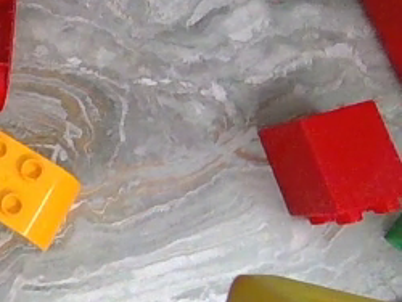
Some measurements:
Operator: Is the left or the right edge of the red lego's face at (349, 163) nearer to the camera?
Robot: Left.
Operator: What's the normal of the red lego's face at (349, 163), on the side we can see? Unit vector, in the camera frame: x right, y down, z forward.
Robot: x=0.37, y=-0.10, z=-0.92
